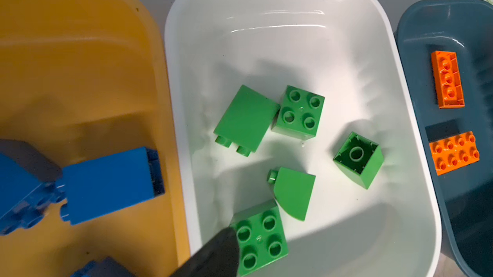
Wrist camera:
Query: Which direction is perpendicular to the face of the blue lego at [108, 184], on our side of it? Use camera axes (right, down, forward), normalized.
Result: [0.02, -0.07, -1.00]
